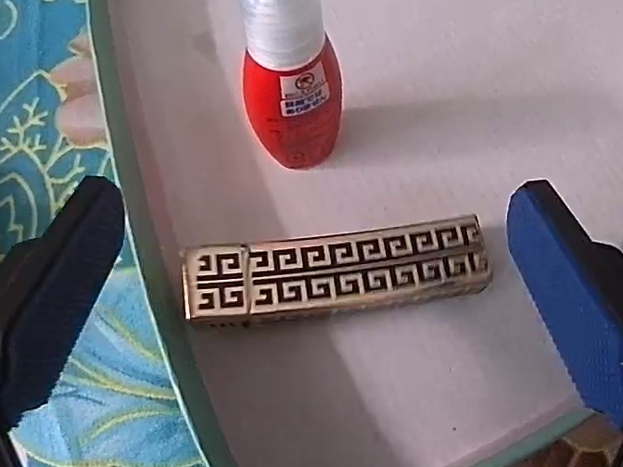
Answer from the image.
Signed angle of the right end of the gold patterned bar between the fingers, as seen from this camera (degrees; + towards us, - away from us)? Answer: -7
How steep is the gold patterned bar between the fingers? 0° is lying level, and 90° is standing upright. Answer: 4 degrees.
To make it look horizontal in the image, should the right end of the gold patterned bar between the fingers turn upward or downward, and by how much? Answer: Turn it 8 degrees downward.
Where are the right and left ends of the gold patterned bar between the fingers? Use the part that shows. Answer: (487, 249) and (182, 291)
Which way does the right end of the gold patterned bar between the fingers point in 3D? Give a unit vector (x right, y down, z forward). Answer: x=0.99, y=-0.12, z=0.08
